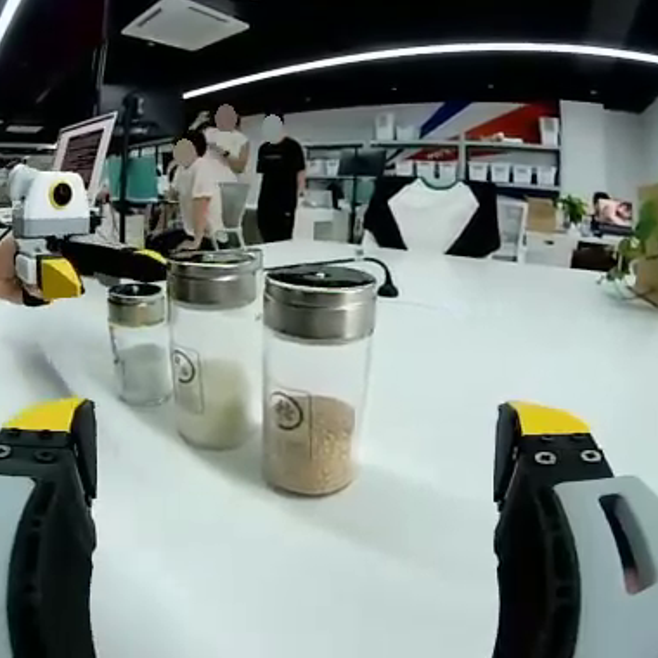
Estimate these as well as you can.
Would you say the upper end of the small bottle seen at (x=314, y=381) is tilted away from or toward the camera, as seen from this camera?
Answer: Toward
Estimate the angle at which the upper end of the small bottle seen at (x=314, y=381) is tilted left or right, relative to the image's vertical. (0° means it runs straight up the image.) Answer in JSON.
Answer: {"direction": "right", "degrees": 4}
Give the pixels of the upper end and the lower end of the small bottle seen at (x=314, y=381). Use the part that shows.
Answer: (x=322, y=266) and (x=305, y=494)
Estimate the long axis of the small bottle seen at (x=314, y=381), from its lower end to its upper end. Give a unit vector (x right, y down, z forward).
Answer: [0.07, -0.94, -0.35]
